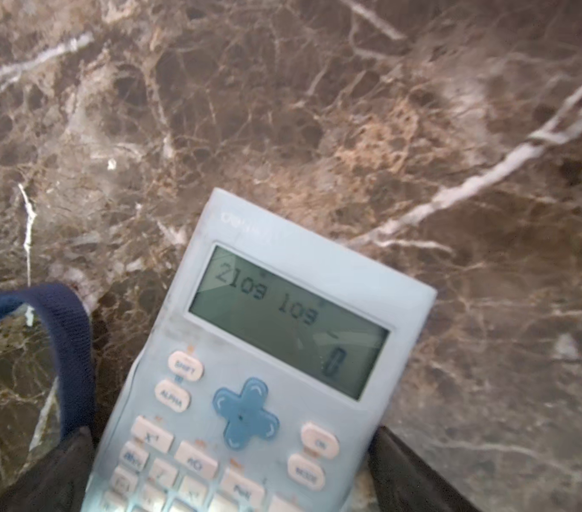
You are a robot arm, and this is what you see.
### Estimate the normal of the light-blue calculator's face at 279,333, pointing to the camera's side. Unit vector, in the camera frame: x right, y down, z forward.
x=0.10, y=-0.05, z=-0.99

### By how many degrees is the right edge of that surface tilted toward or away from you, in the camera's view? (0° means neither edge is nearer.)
away by 4°

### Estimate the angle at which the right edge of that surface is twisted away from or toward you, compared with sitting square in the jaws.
toward by 7°

